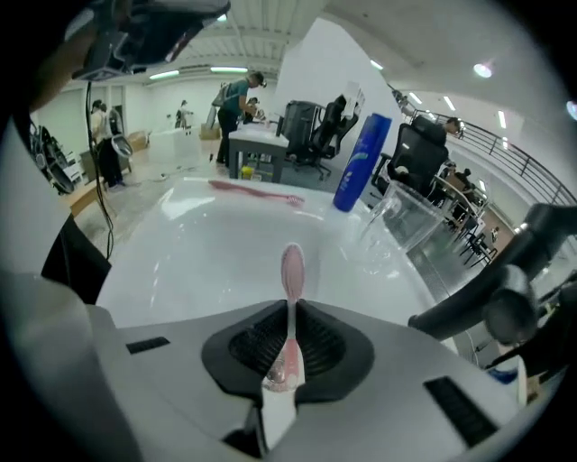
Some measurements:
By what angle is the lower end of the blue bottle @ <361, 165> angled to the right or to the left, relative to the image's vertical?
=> Left by 24°.
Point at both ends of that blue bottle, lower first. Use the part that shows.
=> <340, 209> and <382, 115>
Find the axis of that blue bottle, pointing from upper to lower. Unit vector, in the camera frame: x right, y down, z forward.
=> [-0.22, 0.76, 0.61]
